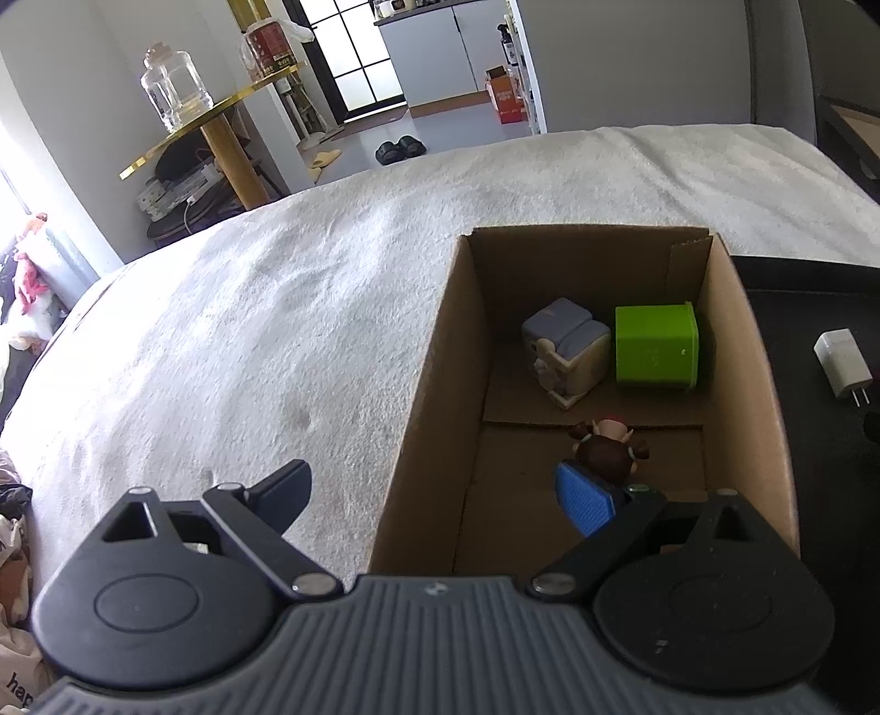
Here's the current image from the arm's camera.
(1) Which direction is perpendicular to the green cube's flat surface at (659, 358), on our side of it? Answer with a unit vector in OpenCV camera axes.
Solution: [-0.46, 0.33, -0.82]
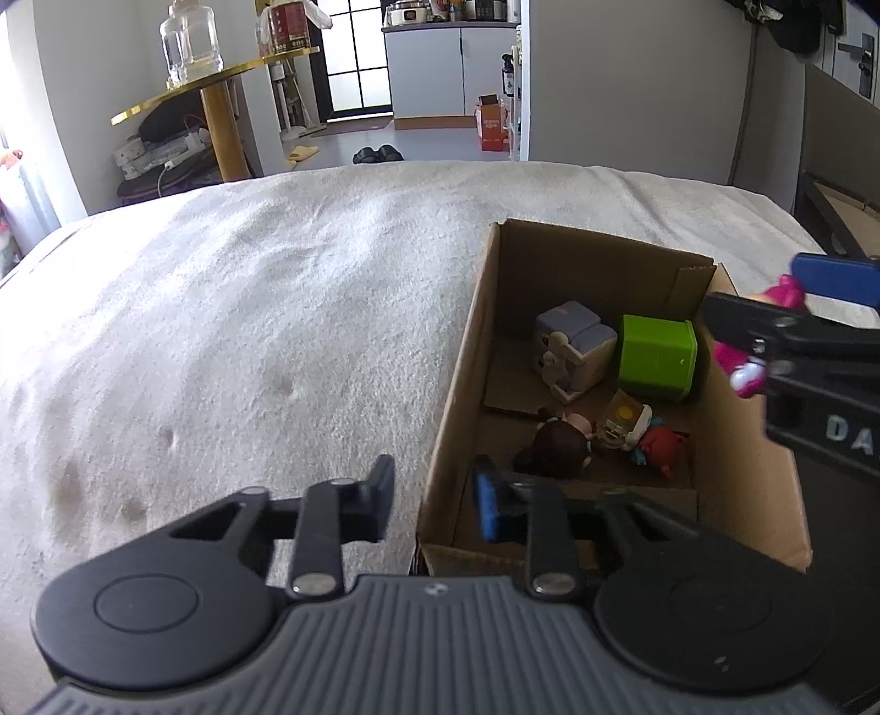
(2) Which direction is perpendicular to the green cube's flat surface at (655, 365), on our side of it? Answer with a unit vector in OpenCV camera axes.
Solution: [-0.38, 0.21, -0.90]
